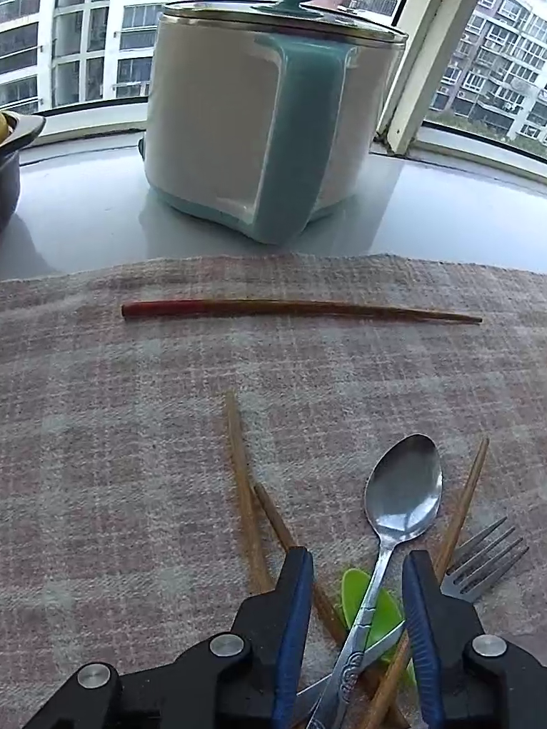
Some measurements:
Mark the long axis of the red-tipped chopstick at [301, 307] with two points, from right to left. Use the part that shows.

[481, 321] and [121, 311]

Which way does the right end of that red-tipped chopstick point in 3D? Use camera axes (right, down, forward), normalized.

x=0.98, y=-0.01, z=0.18

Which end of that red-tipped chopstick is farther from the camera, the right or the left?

The right end.

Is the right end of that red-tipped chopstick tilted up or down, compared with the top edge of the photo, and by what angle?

2 deg down.

